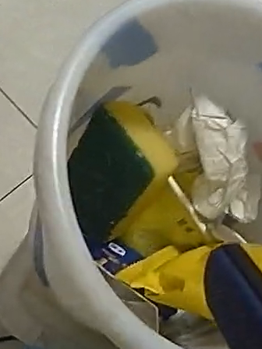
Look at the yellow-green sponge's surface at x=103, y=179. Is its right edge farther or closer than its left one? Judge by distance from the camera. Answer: Closer
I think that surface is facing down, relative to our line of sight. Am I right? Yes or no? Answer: Yes
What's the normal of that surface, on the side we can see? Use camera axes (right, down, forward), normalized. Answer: (-0.73, 0.21, -0.65)
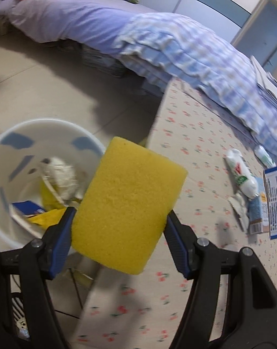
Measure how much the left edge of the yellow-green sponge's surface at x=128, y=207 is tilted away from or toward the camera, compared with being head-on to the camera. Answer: Toward by 7 deg
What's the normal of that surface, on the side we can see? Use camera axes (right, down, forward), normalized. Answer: (0.17, -0.17, -0.97)
